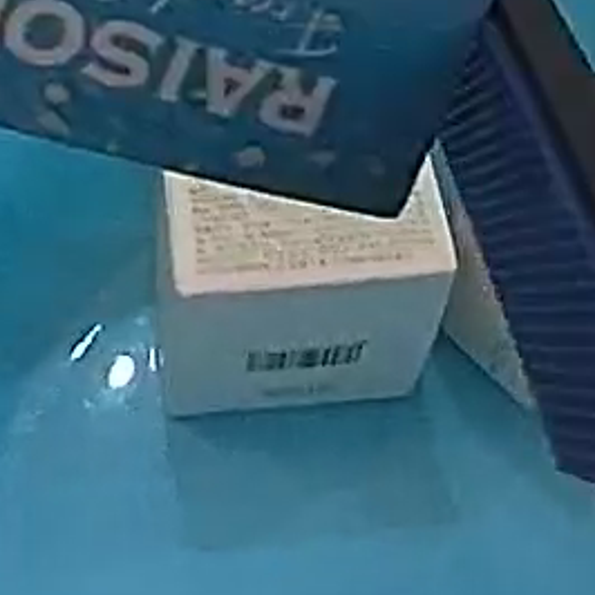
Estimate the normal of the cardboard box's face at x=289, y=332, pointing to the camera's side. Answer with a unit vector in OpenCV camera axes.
(0.11, 0.81, -0.57)
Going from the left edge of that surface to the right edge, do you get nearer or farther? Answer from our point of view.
Farther.
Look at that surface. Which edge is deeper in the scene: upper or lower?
The lower edge.
